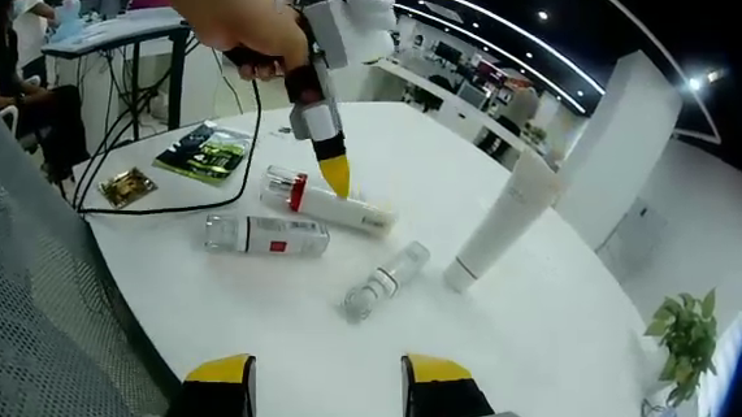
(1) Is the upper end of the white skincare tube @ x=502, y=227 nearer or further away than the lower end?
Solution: Nearer
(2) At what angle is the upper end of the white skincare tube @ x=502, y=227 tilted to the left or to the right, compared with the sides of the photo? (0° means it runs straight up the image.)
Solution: To the right by 39 deg
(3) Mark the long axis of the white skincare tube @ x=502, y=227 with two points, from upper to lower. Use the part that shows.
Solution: x=547, y=164 and x=450, y=286
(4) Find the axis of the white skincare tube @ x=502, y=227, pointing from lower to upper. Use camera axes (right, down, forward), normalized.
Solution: (0.40, -0.76, -0.51)
